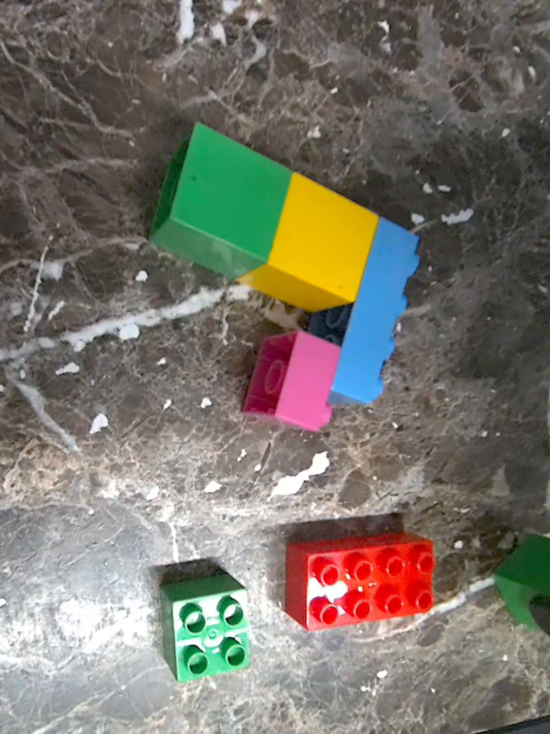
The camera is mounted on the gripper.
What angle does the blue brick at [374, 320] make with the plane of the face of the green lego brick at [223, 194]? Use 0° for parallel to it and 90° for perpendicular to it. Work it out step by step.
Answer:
Ends: upper [401, 222]; lower [350, 408]
Axis, lower to upper (right, down, forward): (0.26, -0.95, 0.16)
Other normal: (0.44, -0.03, -0.90)
Result: 0°
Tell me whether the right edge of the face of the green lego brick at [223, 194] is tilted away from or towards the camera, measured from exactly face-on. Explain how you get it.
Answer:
Normal (right, down, forward): (0.44, -0.03, -0.90)
Result: Away from the camera
